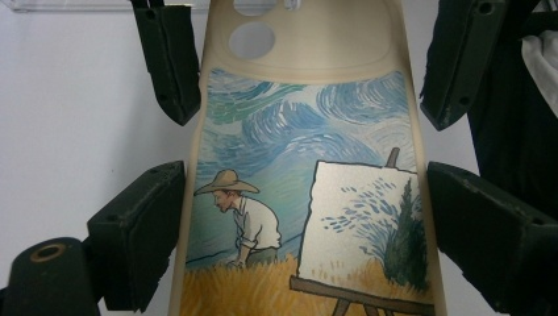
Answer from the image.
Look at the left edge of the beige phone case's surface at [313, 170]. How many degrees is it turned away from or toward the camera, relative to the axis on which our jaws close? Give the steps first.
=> Normal (right, down, forward): (-0.01, -0.31, -0.95)
Line between the fingertips: (1.00, 0.00, 0.00)
Result: 0°
